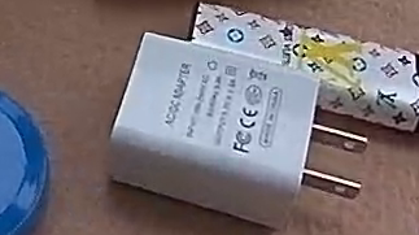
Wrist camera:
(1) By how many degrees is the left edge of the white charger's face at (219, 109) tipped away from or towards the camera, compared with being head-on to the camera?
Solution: Towards by 9 degrees.
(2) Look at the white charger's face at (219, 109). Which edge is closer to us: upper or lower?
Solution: Lower.
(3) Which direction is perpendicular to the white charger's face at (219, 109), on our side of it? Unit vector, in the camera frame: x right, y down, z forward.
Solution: (0.12, -0.50, -0.86)
